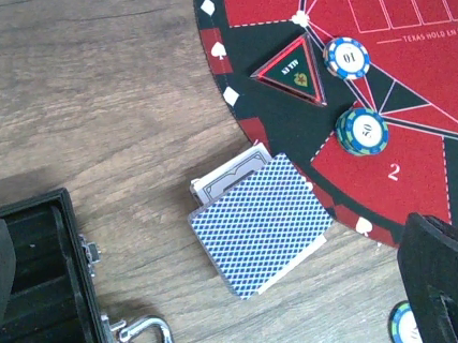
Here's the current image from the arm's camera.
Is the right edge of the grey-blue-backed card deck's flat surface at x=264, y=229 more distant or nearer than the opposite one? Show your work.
Normal (right, down, forward): x=0.22, y=-0.10, z=-0.97
Result: More distant.
